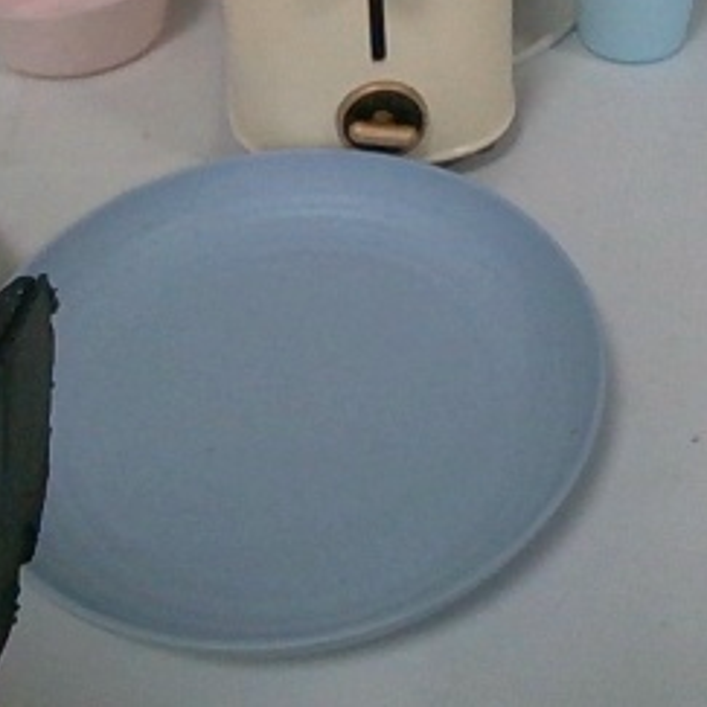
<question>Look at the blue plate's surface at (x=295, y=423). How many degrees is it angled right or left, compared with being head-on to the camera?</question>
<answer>6 degrees left</answer>
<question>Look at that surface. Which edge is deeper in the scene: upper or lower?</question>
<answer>The upper edge</answer>
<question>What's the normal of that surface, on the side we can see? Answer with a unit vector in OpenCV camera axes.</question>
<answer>(-0.04, -0.68, -0.73)</answer>
